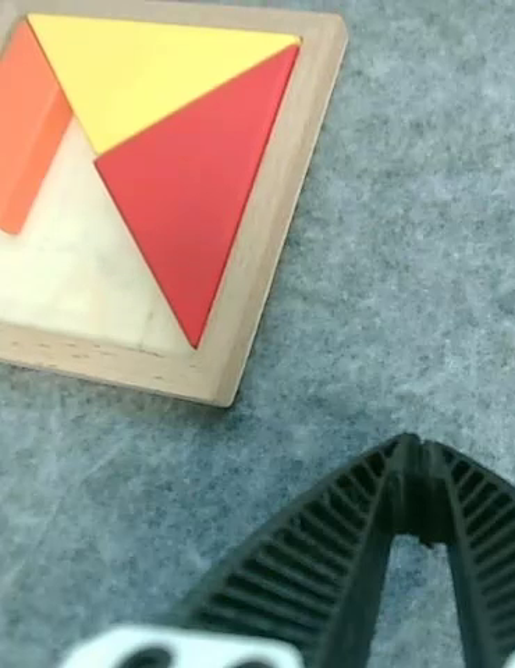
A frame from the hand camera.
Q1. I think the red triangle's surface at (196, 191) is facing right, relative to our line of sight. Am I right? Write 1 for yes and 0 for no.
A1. 0

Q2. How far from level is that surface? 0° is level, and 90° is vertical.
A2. 1°

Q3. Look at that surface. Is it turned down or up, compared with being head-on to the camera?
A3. up

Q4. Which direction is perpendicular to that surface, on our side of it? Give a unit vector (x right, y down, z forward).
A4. (-0.38, -0.30, -0.87)

